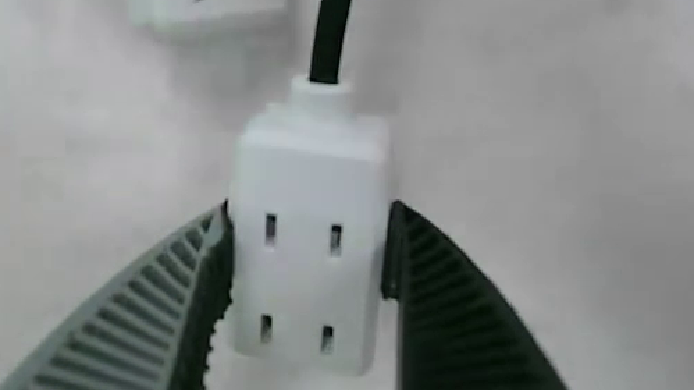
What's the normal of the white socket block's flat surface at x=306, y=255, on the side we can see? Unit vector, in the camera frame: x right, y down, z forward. (-0.09, 0.33, -0.94)
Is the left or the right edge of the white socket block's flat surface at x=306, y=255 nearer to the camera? the right edge
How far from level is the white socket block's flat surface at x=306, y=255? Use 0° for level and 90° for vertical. 3°
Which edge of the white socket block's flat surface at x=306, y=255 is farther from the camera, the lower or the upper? the lower edge
